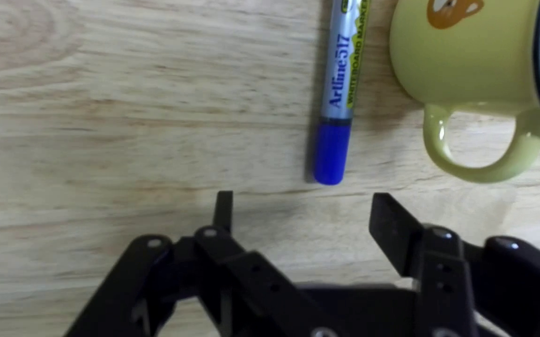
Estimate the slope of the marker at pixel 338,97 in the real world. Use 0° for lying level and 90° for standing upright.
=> 0°
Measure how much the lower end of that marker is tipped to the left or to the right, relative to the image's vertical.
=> to the left by 7°
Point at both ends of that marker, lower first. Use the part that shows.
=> 327,184 and 351,0
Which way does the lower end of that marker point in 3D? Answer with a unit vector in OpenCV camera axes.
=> (-0.07, 0.96, 0.27)
